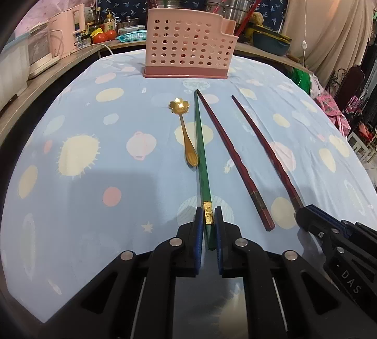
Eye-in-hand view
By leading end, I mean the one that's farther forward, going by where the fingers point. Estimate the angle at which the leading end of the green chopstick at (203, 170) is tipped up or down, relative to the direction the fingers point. 38° up
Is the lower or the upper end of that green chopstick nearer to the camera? the lower end
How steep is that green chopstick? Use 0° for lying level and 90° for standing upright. 2°
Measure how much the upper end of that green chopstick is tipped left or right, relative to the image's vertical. 6° left
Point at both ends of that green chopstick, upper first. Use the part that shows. (195, 90) and (212, 250)
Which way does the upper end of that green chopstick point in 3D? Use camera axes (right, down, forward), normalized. x=-0.03, y=-0.80, z=0.60
